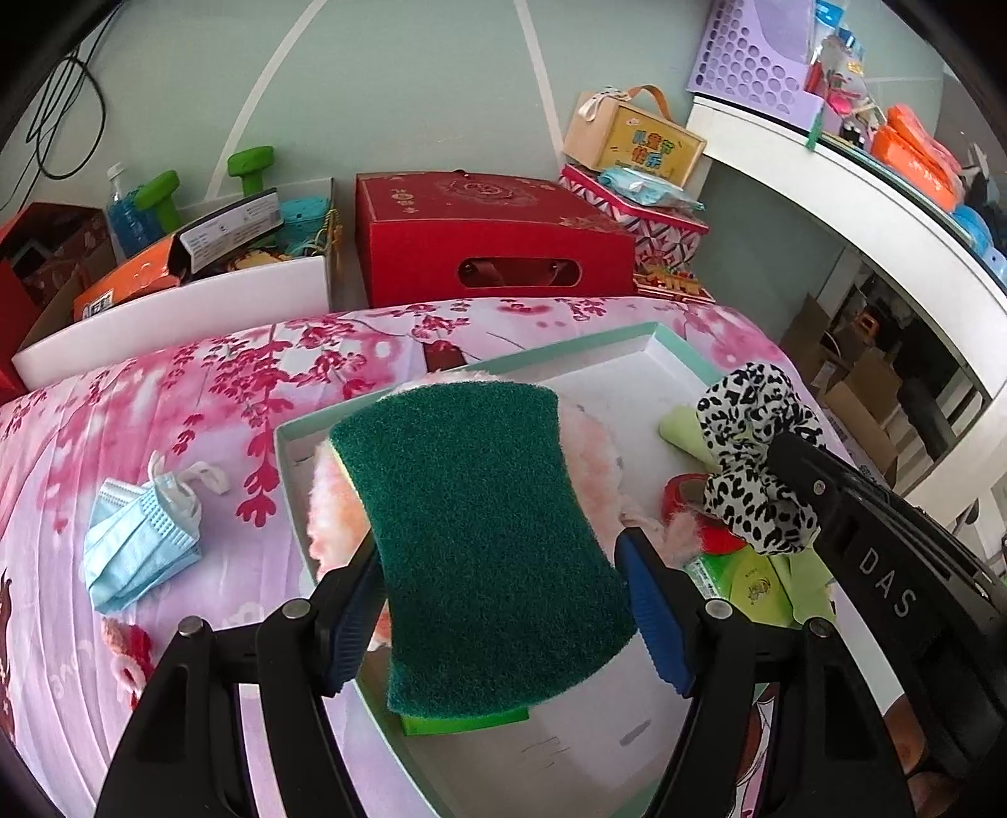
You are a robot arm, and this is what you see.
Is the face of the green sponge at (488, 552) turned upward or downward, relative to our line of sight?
up

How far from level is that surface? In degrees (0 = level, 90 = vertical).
9 degrees

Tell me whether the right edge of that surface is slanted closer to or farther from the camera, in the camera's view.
farther

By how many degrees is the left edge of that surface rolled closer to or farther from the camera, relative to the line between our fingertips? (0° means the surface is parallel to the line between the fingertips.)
closer by 10 degrees

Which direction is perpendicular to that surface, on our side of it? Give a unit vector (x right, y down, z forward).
[0.20, -0.54, -0.82]

